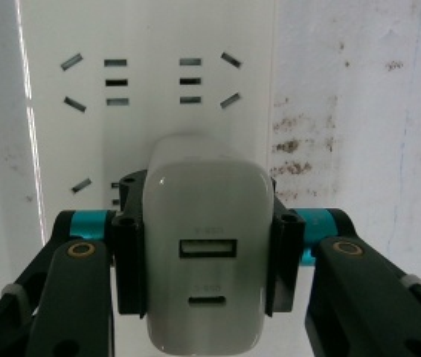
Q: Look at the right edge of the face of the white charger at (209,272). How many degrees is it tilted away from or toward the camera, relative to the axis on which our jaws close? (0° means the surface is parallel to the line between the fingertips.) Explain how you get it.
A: Normal (right, down, forward): [0.18, 0.23, -0.96]
Line between the fingertips: [0.99, 0.01, 0.16]
Result: Away by 1°
